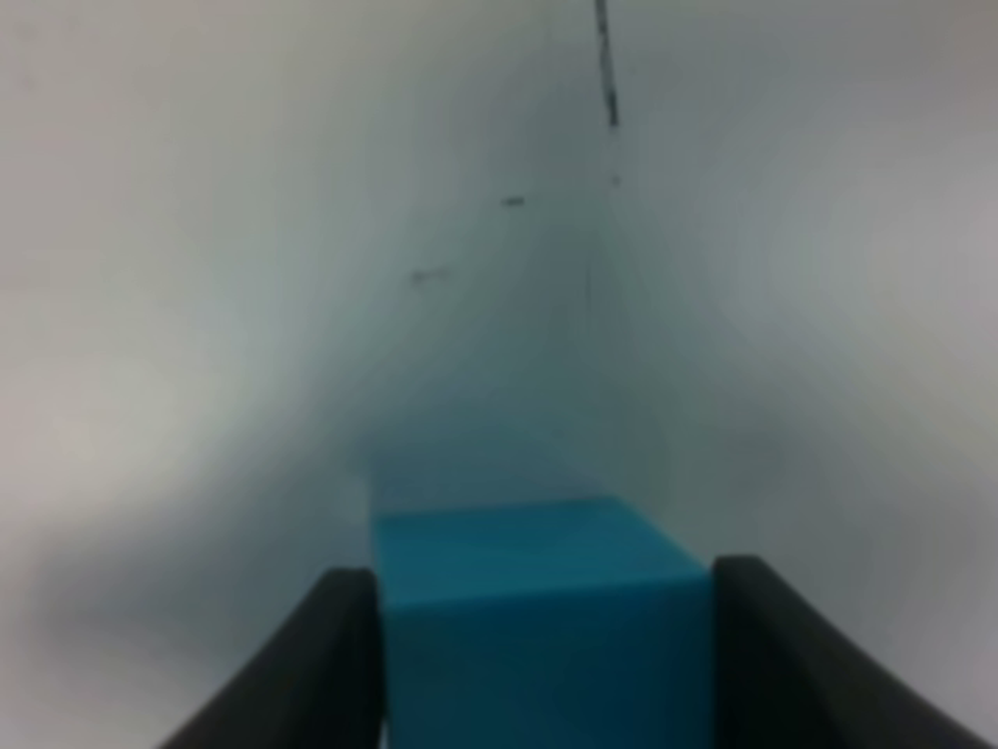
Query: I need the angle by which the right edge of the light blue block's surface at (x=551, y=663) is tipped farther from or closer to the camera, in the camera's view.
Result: 13° farther
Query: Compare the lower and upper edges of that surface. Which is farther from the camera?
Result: lower
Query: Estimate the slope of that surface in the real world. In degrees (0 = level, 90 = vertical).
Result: 2°
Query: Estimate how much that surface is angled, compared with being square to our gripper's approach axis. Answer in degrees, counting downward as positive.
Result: -18
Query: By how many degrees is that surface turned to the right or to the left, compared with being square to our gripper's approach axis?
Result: 8° right
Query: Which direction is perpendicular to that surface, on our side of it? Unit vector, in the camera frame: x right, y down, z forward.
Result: x=0.17, y=0.09, z=-0.98
